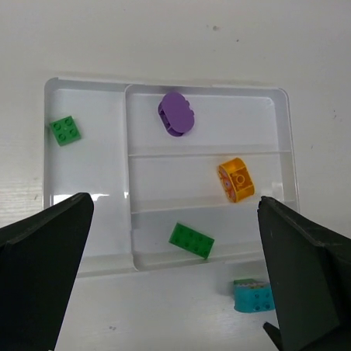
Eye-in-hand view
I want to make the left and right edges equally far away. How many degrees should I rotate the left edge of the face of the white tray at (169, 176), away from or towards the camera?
Turn it away from the camera by 12 degrees
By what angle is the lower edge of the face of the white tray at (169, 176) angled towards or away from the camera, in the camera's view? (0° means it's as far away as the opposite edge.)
Towards by 5 degrees
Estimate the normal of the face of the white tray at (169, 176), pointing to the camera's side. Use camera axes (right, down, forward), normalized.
[0.23, -0.09, -0.97]
